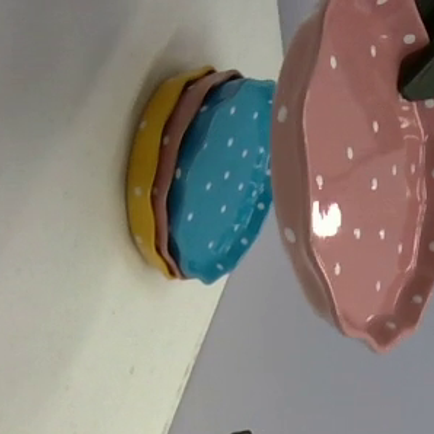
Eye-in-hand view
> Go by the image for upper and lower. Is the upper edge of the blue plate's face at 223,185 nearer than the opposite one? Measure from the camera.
Yes
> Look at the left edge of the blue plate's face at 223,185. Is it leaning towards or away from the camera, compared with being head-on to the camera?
Towards
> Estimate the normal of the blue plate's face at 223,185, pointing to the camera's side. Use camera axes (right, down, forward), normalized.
(0.83, 0.35, -0.43)
